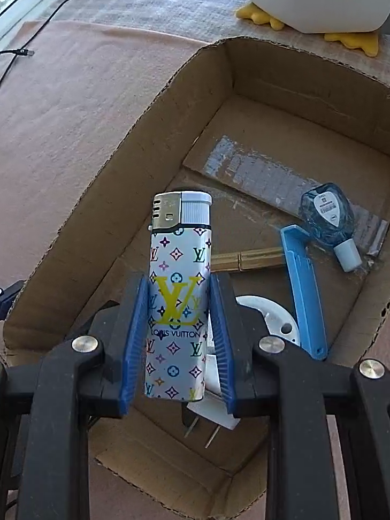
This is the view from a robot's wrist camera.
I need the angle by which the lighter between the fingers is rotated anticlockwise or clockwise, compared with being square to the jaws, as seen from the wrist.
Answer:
4° clockwise
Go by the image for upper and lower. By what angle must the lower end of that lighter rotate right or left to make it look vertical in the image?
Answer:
turn it 3° right
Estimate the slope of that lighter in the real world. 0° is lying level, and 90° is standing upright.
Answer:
10°
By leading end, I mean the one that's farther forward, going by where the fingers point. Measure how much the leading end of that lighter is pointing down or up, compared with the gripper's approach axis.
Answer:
61° up
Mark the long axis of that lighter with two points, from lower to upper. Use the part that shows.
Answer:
(172,401) and (184,190)
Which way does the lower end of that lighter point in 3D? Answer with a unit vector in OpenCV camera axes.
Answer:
(-0.05, 1.00, -0.05)
